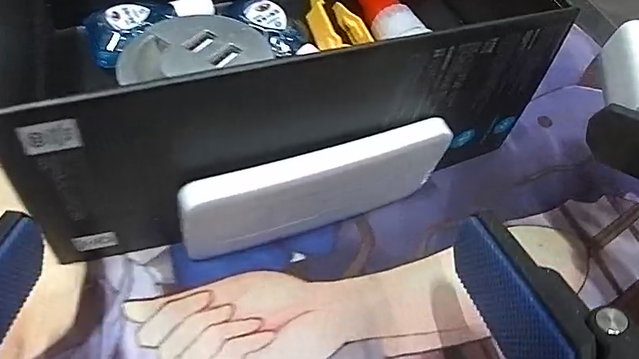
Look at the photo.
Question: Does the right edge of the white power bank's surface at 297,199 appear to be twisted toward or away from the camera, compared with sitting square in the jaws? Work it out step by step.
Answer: Normal (right, down, forward): x=0.40, y=0.79, z=-0.48
Line between the fingertips: x=0.99, y=-0.01, z=0.15
Result: Away from the camera

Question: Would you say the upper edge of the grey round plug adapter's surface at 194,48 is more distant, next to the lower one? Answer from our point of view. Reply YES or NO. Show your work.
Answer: Normal (right, down, forward): x=0.13, y=-0.57, z=-0.81
Result: YES

